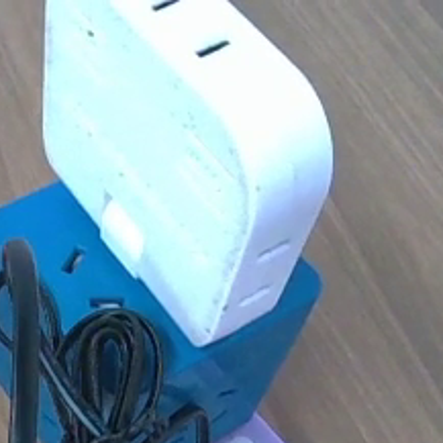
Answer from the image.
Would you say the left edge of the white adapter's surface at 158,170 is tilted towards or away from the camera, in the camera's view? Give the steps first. Normal (right, down, forward): x=-0.78, y=0.35, z=-0.52
Result: away from the camera
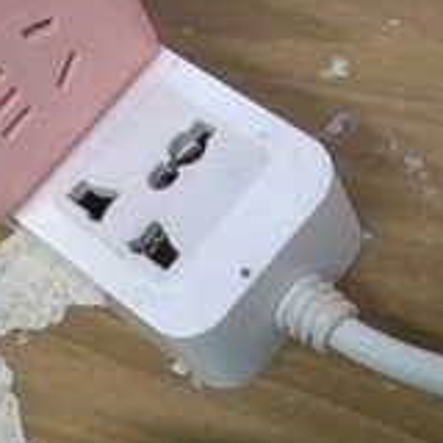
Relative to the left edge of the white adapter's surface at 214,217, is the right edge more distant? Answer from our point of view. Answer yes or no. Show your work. Normal (right, down, forward): x=-0.27, y=-0.43, z=-0.86
Result: no
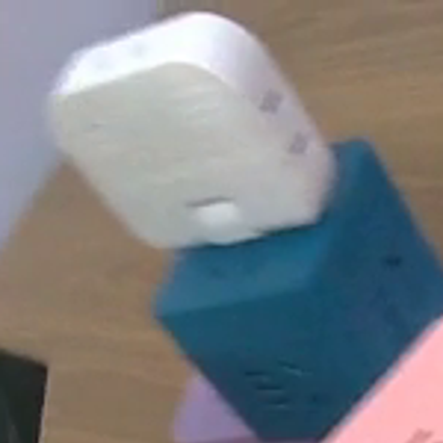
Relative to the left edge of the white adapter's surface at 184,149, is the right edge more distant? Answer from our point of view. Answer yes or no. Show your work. Normal (right, down, forward): x=-0.36, y=0.70, z=-0.61
Result: no
